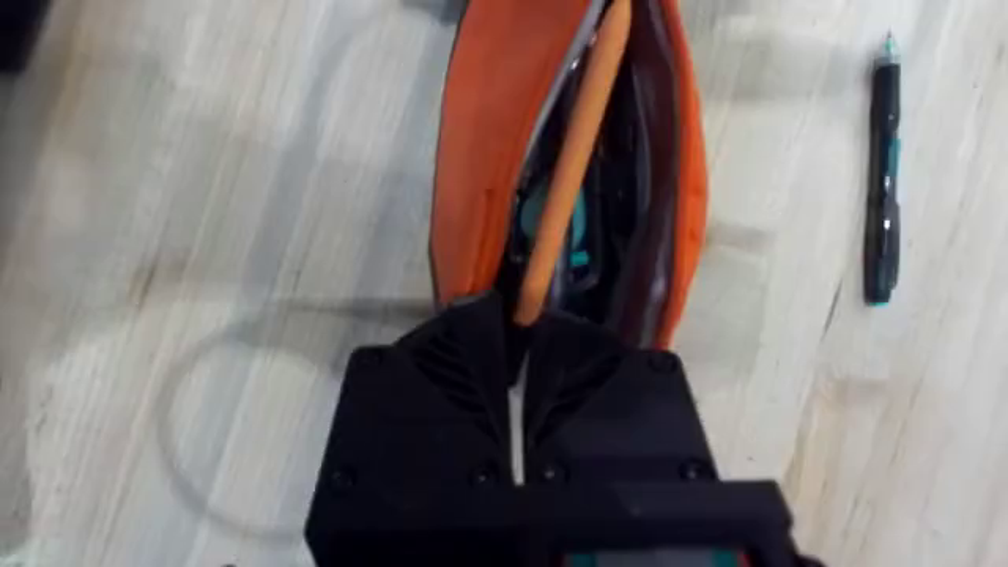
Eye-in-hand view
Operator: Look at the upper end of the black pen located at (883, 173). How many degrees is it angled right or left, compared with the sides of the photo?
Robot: 1 degree right.
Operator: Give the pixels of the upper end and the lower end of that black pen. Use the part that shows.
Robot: (886, 34) and (880, 305)
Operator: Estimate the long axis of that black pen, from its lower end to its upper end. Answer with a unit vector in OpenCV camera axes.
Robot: x=0.01, y=-1.00, z=-0.04
